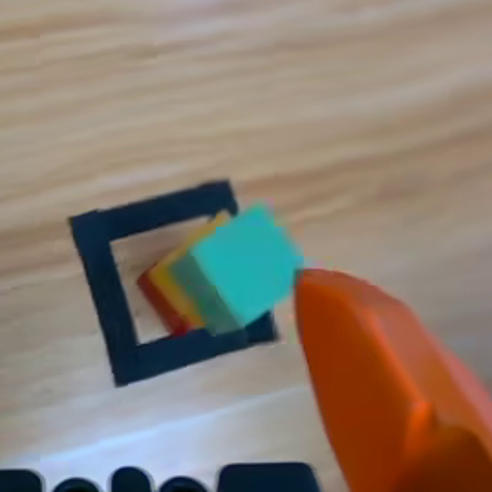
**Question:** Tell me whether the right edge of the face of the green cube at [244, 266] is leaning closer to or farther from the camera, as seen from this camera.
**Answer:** farther from the camera

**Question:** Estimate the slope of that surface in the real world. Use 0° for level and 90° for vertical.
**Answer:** 2°

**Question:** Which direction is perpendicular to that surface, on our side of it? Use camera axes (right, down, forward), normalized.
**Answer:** (0.34, -0.18, -0.92)

